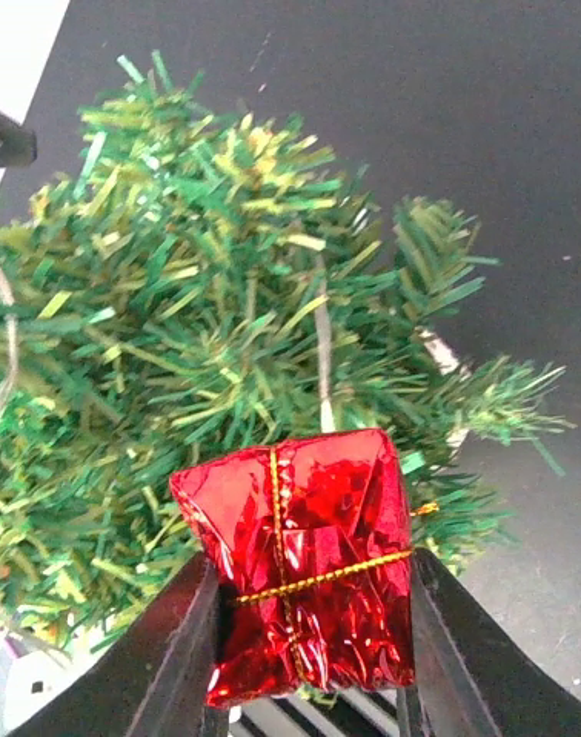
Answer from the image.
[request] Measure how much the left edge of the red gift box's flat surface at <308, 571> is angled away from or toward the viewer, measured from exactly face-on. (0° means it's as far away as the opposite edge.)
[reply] 1 degree away
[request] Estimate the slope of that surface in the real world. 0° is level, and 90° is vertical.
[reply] 28 degrees
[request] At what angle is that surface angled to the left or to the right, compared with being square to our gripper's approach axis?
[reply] 1 degree left
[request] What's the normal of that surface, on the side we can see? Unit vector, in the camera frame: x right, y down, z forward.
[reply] x=-0.04, y=-0.17, z=-0.99
